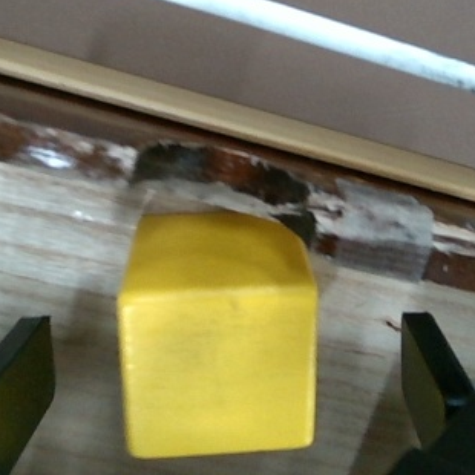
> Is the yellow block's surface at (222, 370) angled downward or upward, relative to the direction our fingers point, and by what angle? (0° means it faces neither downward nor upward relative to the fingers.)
Down by 7 deg.
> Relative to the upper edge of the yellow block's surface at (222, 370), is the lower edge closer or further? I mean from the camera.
Further.
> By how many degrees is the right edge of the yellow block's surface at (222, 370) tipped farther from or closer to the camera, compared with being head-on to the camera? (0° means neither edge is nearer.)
Farther by 1 deg.
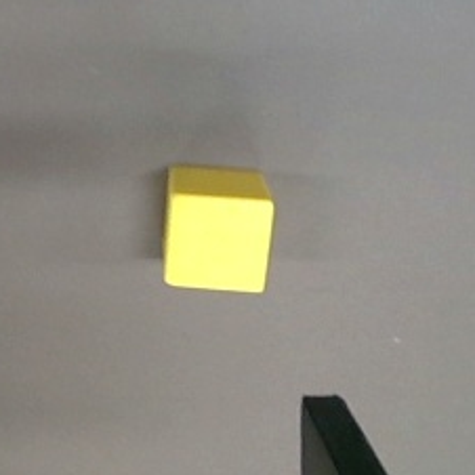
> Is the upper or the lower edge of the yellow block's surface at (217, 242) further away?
Lower.
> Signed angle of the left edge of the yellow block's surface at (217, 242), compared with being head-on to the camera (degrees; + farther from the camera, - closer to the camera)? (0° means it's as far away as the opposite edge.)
-1
